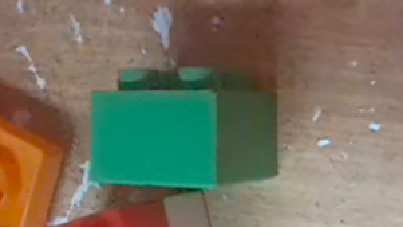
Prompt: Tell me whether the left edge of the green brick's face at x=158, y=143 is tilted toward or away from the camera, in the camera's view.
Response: Away from the camera.

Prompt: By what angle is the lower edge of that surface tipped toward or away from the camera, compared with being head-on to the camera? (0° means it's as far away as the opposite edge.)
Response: Away from the camera by 1°.

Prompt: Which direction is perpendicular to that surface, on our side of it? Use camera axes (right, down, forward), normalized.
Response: (-0.49, -0.01, -0.87)

